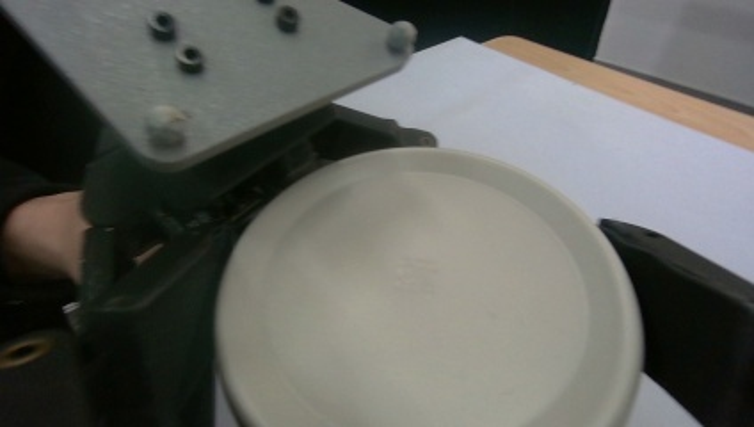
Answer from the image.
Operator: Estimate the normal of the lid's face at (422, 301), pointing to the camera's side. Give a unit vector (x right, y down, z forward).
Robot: x=-0.02, y=-0.65, z=-0.76
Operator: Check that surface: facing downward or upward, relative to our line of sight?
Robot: Up.
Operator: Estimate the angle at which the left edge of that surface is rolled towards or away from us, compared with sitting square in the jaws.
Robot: 2° away.
